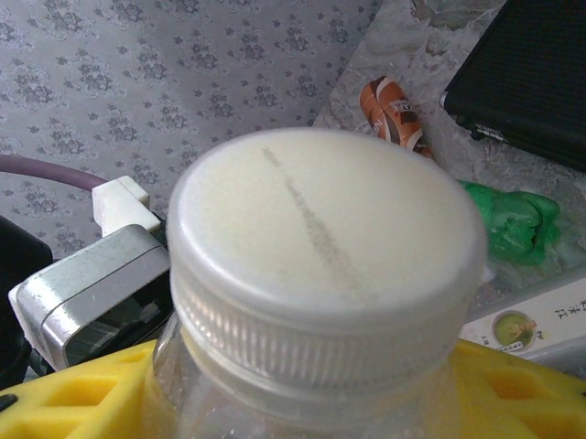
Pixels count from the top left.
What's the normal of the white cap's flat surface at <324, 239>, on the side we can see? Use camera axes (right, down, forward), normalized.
[0.05, -0.69, -0.72]
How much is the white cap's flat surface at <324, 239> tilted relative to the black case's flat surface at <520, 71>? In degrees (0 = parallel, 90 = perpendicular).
55°
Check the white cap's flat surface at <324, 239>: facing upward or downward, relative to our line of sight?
up
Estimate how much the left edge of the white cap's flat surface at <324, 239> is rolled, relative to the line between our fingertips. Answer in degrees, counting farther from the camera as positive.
-4
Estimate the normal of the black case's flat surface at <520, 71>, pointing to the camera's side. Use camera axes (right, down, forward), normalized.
[-0.77, -0.31, -0.55]
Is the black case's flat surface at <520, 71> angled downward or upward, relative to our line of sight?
up
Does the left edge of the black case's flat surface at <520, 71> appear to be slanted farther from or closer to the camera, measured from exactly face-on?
farther
